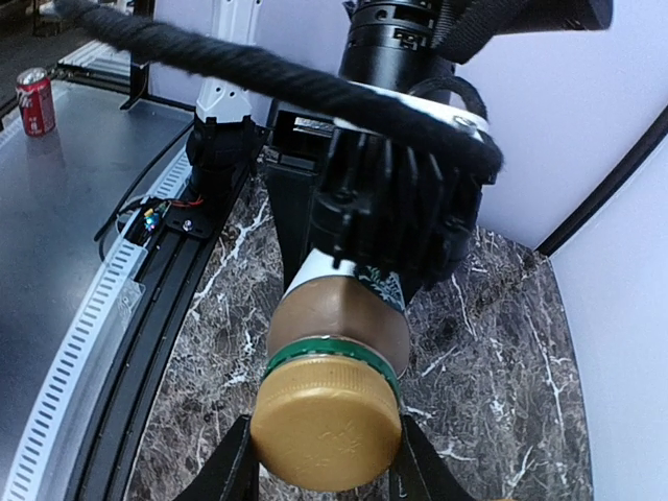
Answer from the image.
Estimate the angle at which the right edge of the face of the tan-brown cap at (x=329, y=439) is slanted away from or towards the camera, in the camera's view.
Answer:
Towards the camera by 2 degrees
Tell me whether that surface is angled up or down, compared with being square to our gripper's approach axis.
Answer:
Up
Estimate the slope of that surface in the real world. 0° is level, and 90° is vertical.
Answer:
54 degrees
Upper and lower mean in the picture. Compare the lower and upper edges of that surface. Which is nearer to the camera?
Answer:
The upper edge
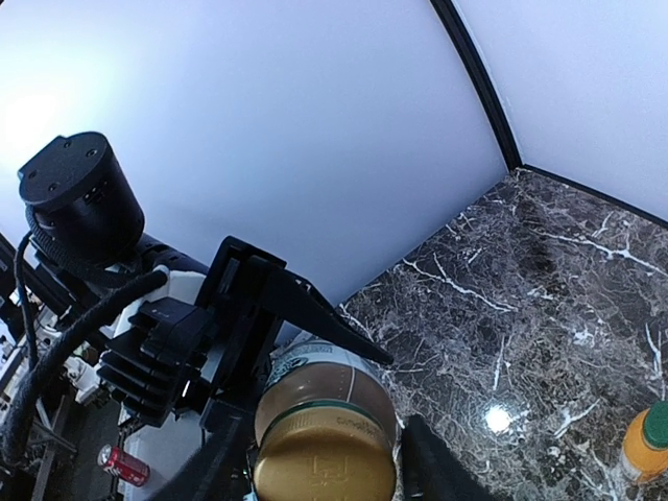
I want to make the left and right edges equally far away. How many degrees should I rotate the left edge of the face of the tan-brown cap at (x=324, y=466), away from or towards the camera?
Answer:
Turn it away from the camera by 1 degree
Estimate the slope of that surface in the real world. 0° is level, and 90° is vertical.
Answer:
49 degrees
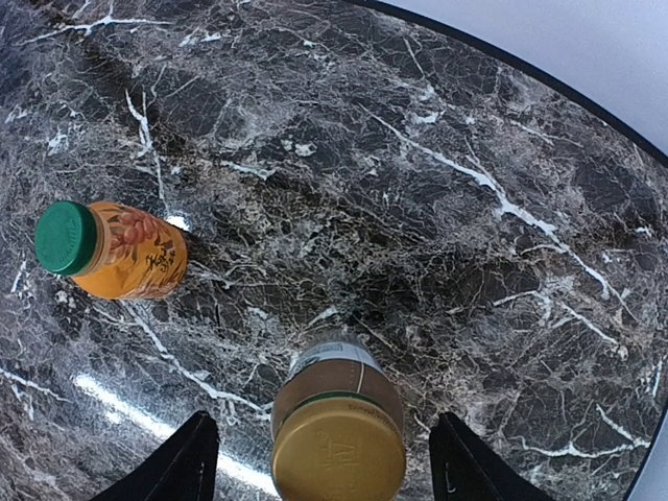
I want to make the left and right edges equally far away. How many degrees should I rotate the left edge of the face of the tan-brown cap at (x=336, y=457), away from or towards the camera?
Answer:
Turn it away from the camera by 2 degrees
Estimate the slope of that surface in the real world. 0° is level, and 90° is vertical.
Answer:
6 degrees
